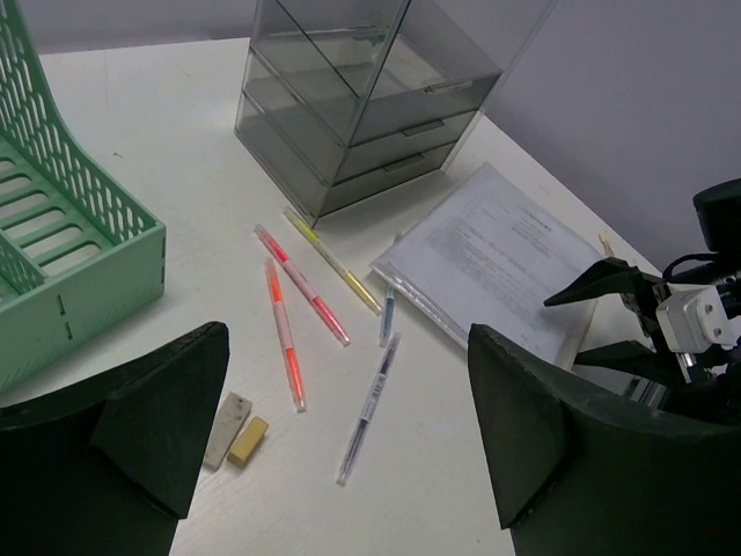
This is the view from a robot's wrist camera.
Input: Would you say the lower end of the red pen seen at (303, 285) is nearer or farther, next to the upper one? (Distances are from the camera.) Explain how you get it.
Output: Ends: lower (348, 343); upper (256, 225)
Axis, upper to lower (right, down, forward): (0.62, 0.74, -0.27)
Result: nearer
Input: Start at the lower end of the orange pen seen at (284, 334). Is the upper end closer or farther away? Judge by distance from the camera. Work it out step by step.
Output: Ends: upper (268, 259); lower (302, 411)
Axis, lower to upper (right, down, forward): (-0.29, -0.82, 0.49)
Result: farther away
